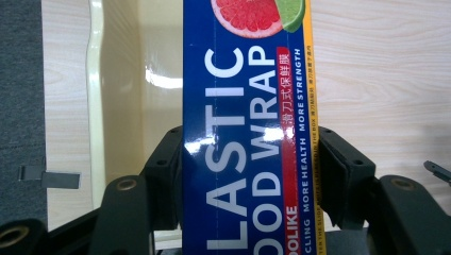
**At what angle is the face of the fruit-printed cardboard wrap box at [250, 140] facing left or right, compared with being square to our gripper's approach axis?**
4° right

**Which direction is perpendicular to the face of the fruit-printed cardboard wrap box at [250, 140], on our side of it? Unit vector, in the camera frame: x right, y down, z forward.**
x=0.06, y=-0.11, z=-0.99

